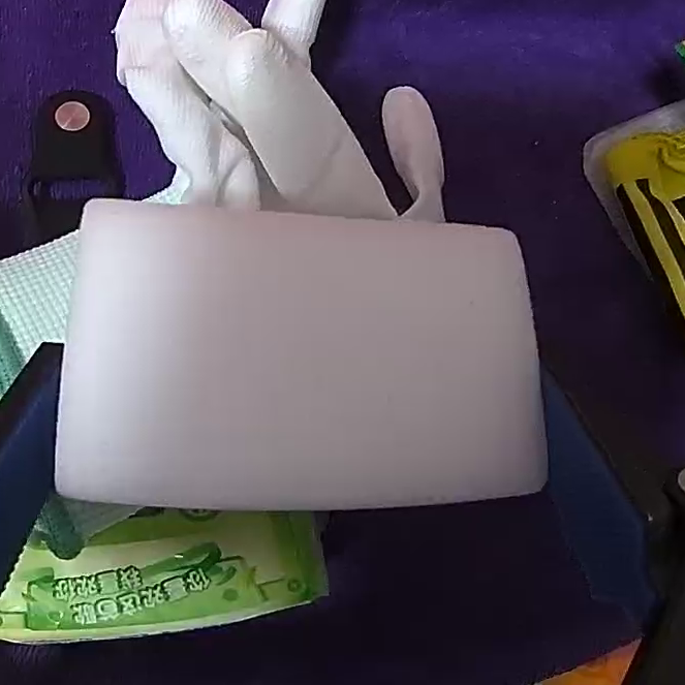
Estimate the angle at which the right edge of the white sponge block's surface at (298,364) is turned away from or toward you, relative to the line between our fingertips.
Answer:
away from me by 8°
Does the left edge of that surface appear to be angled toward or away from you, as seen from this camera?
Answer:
toward me
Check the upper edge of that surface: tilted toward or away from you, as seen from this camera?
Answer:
away from me
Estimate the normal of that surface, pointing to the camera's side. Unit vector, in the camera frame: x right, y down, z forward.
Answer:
x=0.21, y=-0.18, z=-0.96
